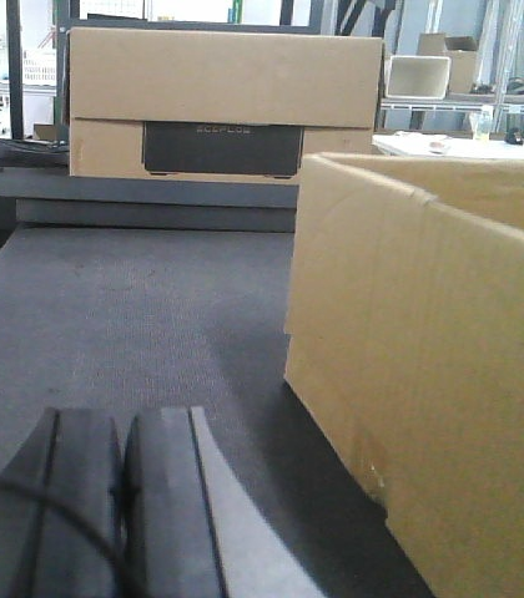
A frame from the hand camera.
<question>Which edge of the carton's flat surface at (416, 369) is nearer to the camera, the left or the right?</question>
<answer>the right edge</answer>
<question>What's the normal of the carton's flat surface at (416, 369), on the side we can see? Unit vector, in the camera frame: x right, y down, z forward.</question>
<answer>(-0.96, 0.04, -0.27)</answer>
